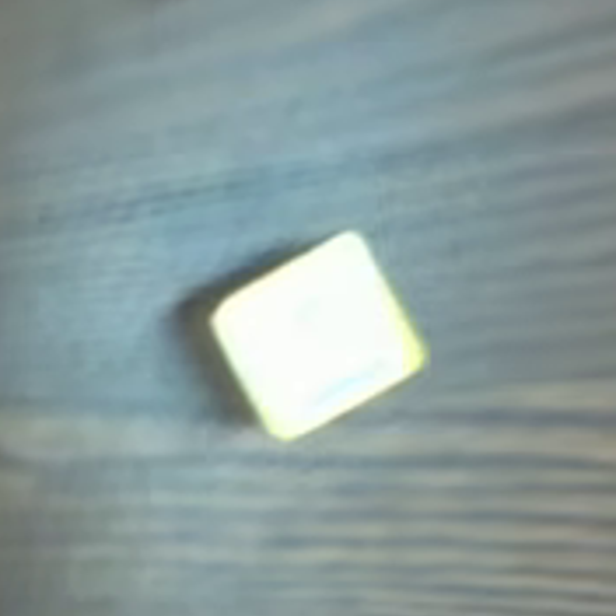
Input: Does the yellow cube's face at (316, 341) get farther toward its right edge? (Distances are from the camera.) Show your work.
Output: Normal (right, down, forward): (0.28, -0.02, -0.96)
Result: Yes
